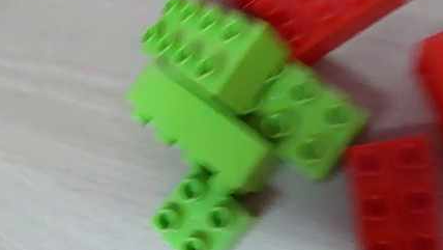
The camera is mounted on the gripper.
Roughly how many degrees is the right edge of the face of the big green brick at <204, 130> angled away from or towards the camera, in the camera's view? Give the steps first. Normal (right, down, forward): (-0.38, -0.15, -0.91)
Result: 25° towards the camera.
